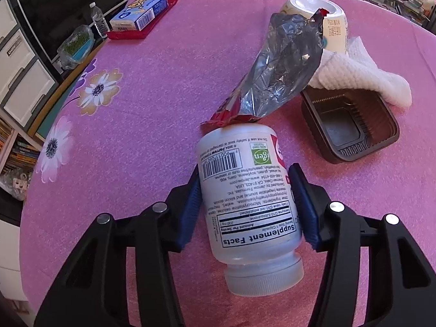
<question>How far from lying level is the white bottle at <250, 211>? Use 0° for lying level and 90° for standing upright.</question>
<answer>3°</answer>
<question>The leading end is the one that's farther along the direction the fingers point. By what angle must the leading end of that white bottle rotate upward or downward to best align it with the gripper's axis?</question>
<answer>Turn it 47° down</answer>
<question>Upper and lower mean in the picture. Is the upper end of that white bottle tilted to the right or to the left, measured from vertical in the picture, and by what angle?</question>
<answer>10° left</answer>
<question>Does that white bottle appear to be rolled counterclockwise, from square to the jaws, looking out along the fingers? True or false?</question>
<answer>True</answer>
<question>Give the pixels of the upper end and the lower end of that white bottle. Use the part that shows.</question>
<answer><236, 124> and <264, 295></answer>
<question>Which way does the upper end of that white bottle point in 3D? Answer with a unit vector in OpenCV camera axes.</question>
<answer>x=-0.10, y=-0.96, z=0.27</answer>
